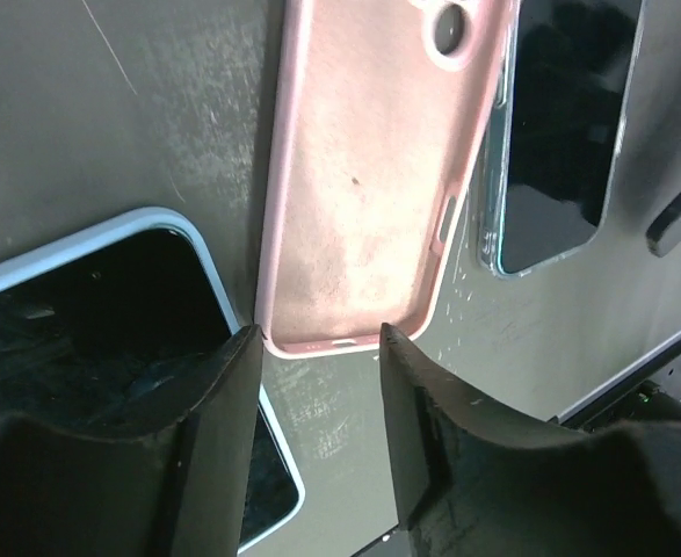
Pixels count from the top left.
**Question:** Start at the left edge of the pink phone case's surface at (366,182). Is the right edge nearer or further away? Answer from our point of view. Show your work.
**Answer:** Normal (right, down, forward): (0.50, 0.38, -0.78)
Result: further away

